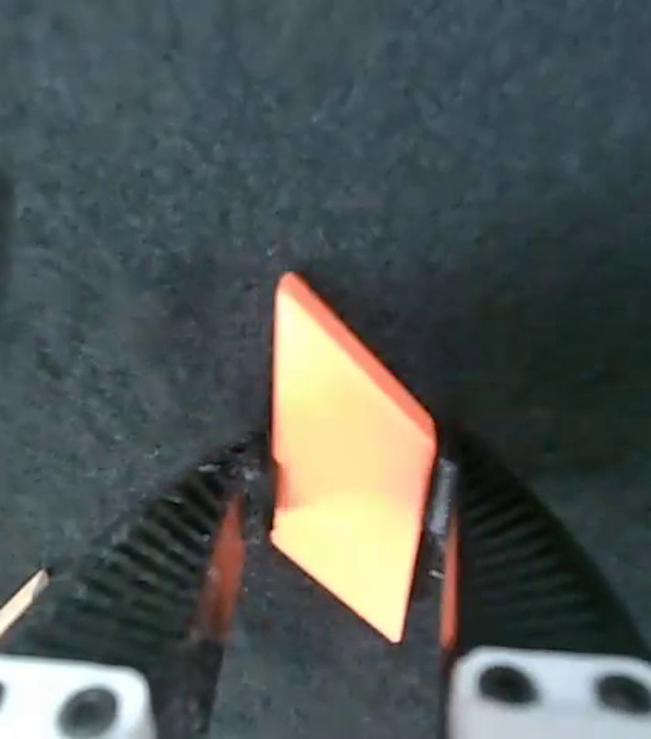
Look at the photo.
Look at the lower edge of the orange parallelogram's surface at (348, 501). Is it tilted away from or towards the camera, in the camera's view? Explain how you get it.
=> Normal (right, down, forward): x=-0.15, y=0.55, z=-0.82
Result: Away from the camera.
